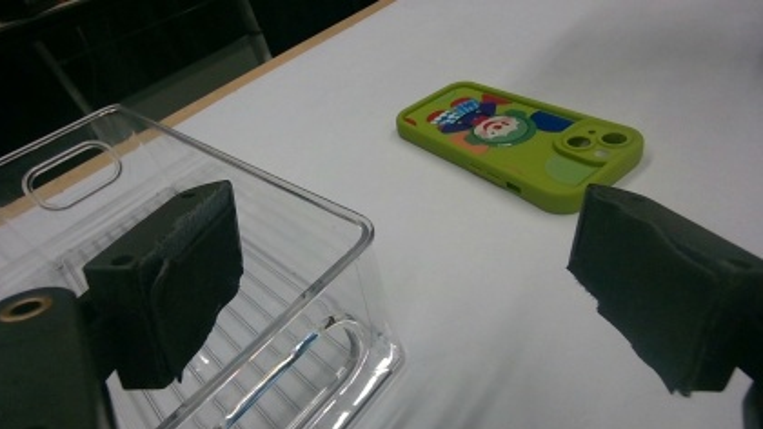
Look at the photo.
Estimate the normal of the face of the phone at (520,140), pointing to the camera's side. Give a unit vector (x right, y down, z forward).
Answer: [-0.21, -0.73, -0.65]
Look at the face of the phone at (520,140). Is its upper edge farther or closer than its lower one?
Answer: Farther.
